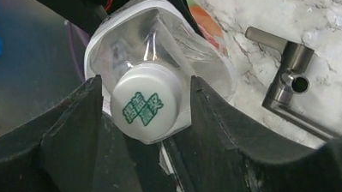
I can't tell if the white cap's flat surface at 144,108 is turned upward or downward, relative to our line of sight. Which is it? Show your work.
Normal (right, down, forward): x=-0.03, y=0.22, z=-0.98
Result: Downward.

